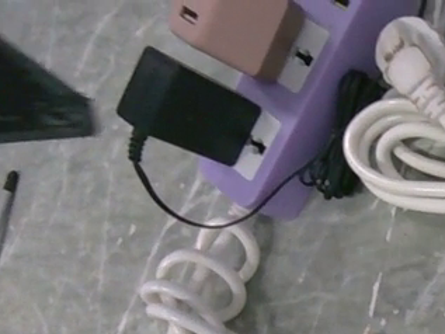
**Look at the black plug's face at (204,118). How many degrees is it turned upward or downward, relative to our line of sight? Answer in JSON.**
{"direction": "down", "degrees": 16}

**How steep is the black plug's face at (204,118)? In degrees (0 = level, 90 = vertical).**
79°

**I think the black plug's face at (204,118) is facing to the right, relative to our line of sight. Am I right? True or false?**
true

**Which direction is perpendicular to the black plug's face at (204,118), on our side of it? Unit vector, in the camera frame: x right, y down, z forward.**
[0.39, 0.30, -0.87]

